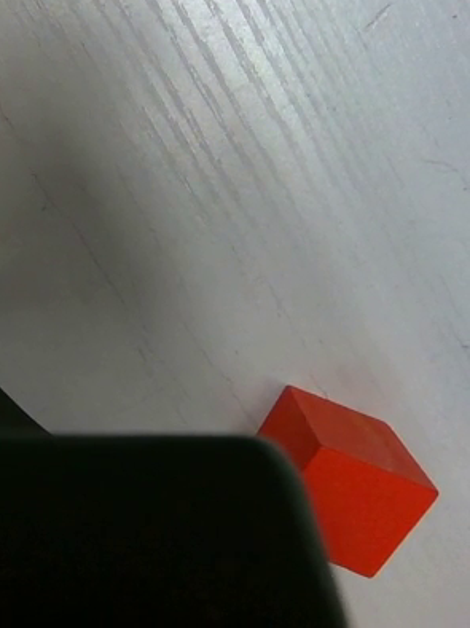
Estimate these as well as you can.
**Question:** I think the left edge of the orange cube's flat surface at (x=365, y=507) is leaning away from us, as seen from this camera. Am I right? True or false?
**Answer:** False

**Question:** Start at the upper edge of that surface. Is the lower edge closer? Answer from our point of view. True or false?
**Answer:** False

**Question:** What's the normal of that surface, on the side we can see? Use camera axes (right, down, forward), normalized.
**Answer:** x=0.19, y=0.36, z=-0.91

